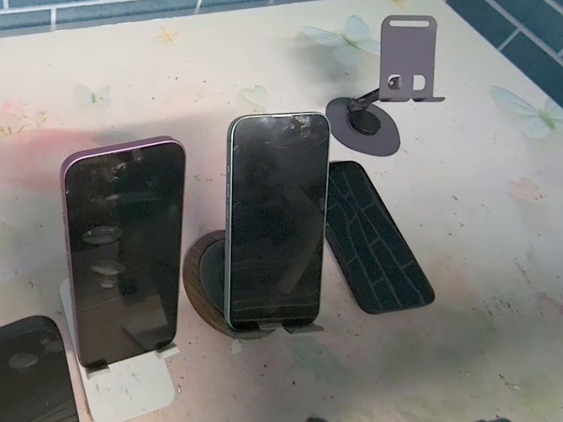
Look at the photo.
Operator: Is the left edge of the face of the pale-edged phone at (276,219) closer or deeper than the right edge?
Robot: closer
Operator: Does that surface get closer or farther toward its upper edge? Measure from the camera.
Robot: closer
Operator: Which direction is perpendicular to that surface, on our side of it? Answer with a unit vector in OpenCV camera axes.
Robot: (0.48, 0.23, -0.85)
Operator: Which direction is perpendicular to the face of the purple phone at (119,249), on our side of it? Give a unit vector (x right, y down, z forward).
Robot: (0.60, 0.48, -0.64)
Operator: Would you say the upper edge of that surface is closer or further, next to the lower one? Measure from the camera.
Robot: closer
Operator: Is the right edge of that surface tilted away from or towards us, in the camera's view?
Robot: away from us
